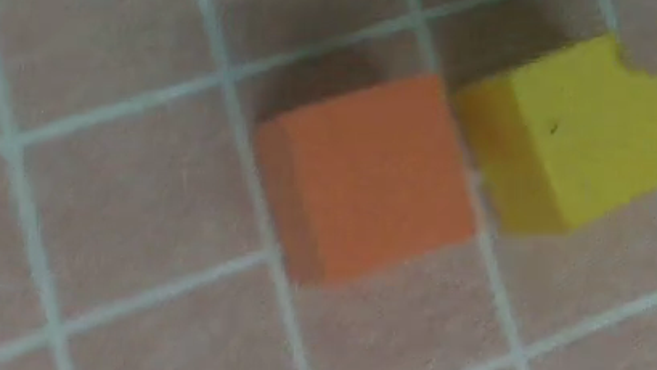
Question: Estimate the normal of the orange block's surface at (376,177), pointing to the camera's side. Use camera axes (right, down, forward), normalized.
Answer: [0.24, -0.20, -0.95]

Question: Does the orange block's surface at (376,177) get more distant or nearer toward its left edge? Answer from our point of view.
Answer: Nearer

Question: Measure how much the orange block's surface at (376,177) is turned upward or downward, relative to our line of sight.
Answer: 12° up

